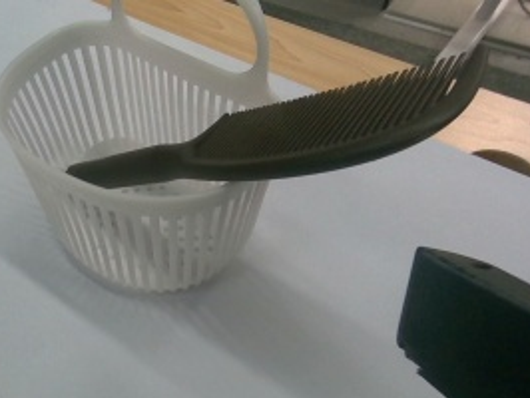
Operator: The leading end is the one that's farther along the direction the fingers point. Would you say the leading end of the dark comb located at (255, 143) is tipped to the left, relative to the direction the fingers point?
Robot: Yes.
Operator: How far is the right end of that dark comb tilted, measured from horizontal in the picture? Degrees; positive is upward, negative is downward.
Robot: 11
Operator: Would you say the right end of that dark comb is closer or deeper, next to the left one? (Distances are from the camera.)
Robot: Closer.
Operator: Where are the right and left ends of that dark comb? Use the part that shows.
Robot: (491, 96) and (71, 181)
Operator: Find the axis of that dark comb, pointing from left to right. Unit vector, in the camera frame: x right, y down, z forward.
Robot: x=0.84, y=-0.07, z=-0.54
